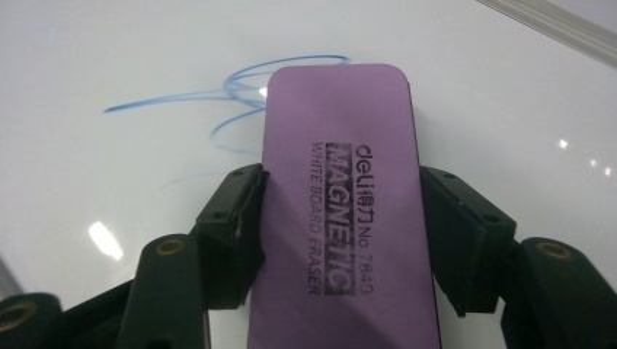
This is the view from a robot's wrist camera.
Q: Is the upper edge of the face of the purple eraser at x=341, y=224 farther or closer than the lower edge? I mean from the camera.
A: farther
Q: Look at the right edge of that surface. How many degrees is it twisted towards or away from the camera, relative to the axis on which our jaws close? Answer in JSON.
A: {"direction": "towards", "degrees": 5}
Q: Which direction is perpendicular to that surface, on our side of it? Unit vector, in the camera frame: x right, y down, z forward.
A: x=-0.07, y=-0.31, z=-0.95
